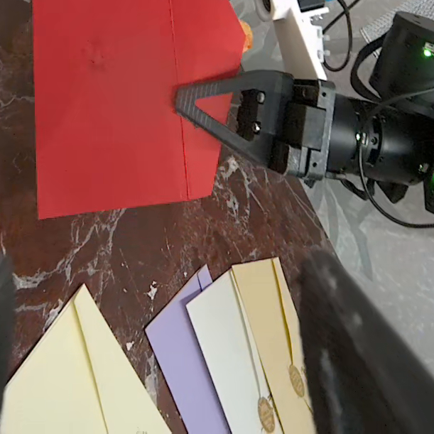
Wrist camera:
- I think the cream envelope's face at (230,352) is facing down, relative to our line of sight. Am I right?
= no
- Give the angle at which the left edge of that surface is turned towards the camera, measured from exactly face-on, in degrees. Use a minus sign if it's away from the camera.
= 54
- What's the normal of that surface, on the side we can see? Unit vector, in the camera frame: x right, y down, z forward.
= [0.77, -0.34, -0.53]
